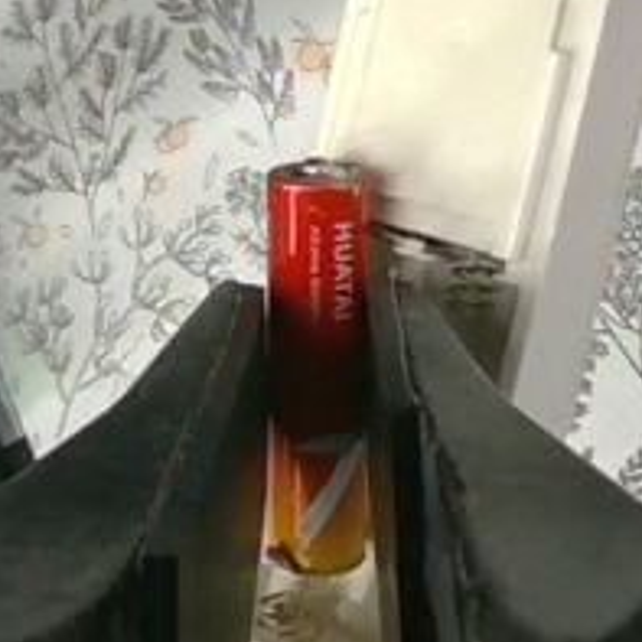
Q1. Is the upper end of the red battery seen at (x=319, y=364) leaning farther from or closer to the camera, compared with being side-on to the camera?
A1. closer

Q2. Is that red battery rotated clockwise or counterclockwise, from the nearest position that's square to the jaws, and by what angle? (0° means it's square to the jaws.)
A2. CW by 1°

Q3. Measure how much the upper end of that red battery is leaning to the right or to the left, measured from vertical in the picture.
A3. 0°

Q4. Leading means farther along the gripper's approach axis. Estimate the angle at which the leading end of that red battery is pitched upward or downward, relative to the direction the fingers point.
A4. up by 54°

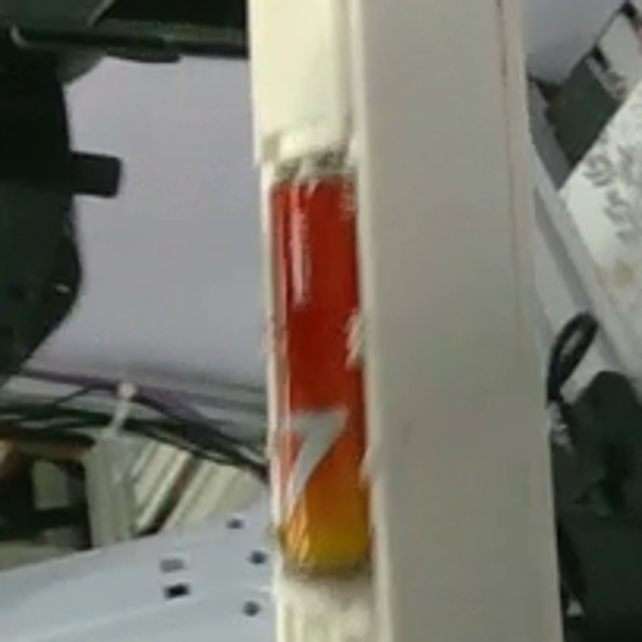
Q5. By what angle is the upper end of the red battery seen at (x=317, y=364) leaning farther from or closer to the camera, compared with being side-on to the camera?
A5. farther by 1°

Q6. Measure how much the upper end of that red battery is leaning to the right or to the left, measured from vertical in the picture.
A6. left by 3°

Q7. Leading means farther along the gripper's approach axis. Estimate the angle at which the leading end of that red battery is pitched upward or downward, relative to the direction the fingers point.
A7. up by 29°

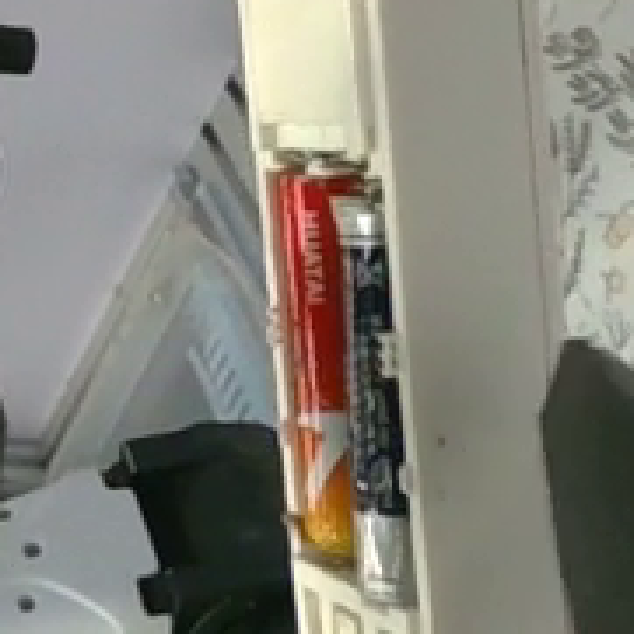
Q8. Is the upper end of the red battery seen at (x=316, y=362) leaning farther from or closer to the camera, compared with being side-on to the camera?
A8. closer

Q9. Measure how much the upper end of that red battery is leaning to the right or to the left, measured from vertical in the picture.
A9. left by 2°

